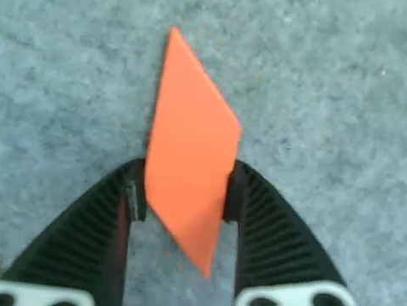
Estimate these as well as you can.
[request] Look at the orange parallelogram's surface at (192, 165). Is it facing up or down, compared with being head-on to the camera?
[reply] down
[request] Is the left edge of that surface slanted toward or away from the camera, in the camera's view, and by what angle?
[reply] toward by 3 degrees
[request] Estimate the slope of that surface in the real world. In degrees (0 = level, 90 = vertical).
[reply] 1 degree
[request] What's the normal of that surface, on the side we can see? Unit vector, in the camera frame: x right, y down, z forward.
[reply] (0.07, 0.30, -0.95)
